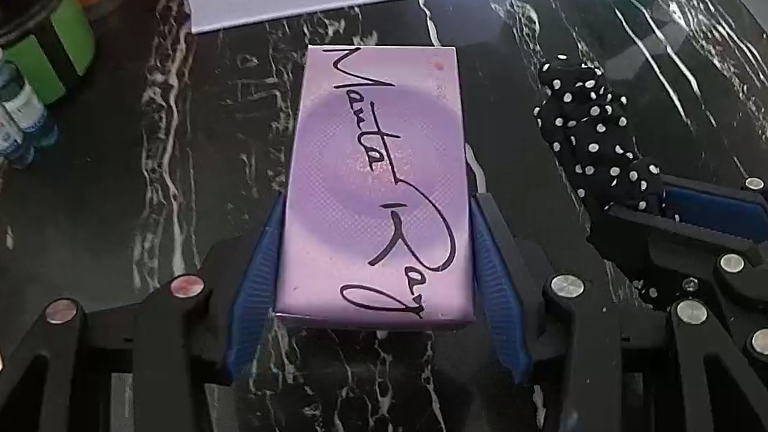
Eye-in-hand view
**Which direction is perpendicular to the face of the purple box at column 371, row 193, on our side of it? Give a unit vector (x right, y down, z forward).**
(0.03, -0.34, -0.94)

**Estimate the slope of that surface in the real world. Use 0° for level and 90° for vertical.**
5 degrees

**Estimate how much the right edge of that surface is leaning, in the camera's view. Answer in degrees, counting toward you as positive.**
0

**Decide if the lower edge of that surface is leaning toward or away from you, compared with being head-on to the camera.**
Toward

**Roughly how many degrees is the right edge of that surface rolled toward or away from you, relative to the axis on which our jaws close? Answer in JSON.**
{"direction": "none", "degrees": 0}

